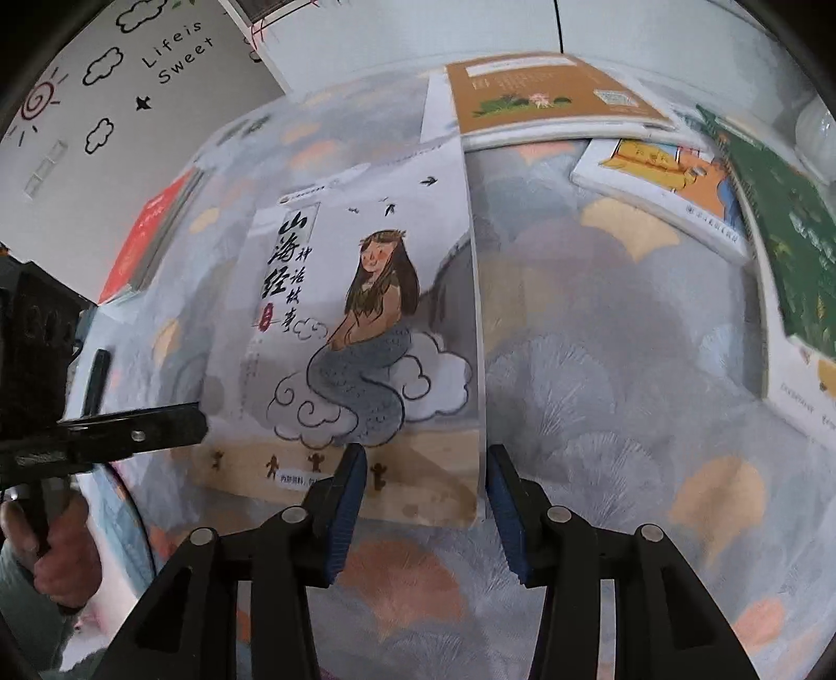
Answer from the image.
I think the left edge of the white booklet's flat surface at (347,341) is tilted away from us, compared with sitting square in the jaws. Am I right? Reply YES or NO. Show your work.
Normal (right, down, forward): x=-0.32, y=-0.38, z=-0.87
Line between the fingertips: x=1.00, y=0.00, z=-0.01
Result: YES
